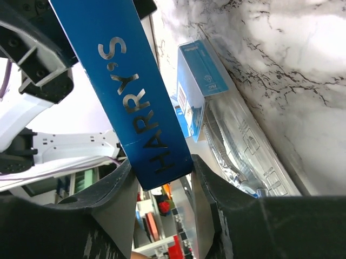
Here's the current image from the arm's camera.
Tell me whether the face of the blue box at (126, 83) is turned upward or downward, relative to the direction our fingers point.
up

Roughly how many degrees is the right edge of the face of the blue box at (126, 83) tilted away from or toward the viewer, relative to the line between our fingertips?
11° away

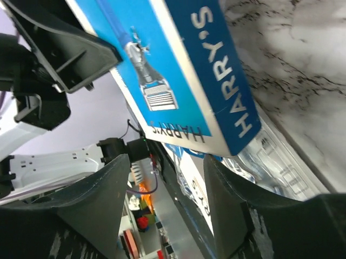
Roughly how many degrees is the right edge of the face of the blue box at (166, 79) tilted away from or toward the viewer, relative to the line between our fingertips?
47° toward

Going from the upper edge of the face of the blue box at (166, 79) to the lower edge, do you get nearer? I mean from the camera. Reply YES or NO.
NO

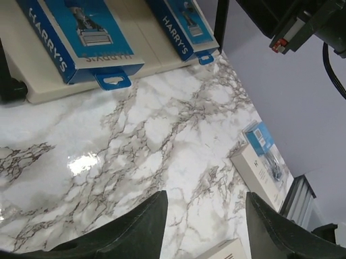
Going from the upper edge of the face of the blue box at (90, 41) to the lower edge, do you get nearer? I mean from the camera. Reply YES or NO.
YES

